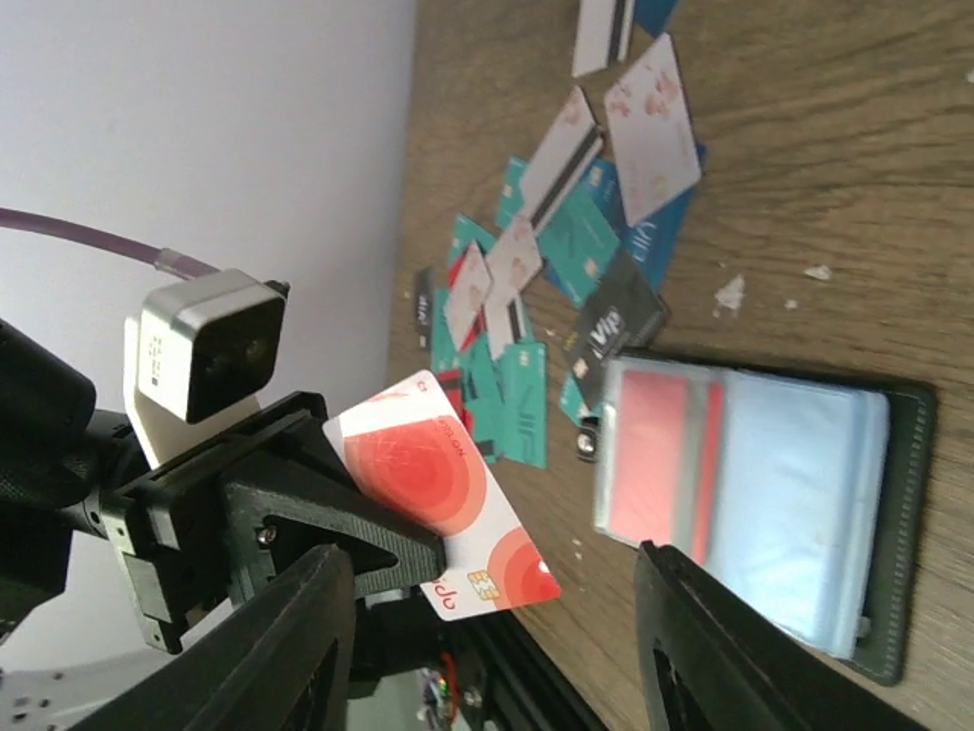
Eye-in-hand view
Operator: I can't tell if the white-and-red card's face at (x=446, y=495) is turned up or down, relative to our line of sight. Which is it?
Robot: down
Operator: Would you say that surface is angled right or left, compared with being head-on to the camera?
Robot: left
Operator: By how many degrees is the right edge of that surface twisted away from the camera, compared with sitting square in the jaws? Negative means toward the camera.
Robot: -23
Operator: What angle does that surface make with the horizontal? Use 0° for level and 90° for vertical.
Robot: 42°
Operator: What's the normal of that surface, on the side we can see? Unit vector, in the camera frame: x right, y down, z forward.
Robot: (-0.40, 0.29, -0.87)
